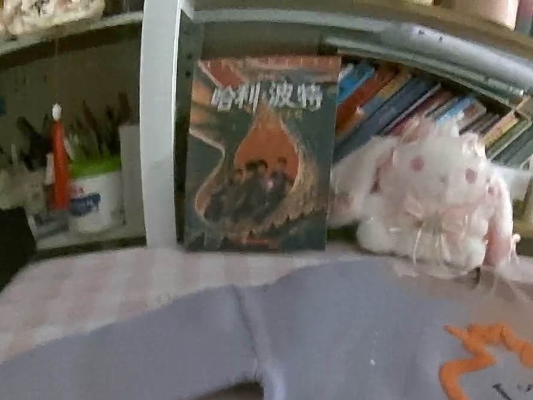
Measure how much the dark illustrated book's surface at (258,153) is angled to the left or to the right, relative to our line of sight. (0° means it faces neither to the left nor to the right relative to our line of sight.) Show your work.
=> Normal (right, down, forward): (-0.17, -0.01, -0.99)
Result: 11 degrees left
